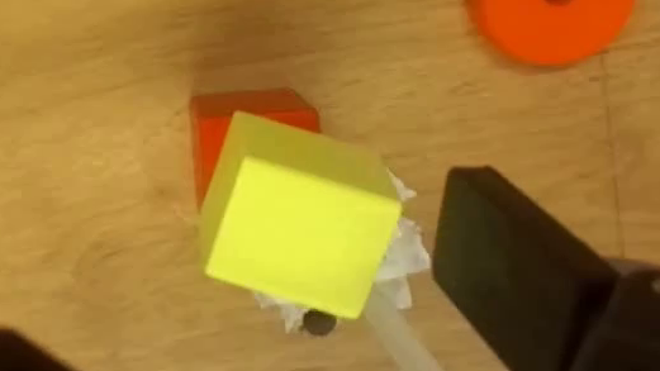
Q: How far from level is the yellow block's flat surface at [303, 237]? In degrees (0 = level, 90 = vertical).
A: 12 degrees
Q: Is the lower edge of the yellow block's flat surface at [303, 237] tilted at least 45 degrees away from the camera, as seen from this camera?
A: no
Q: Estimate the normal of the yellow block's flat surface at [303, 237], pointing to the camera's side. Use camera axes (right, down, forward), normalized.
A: (0.02, 0.35, -0.94)
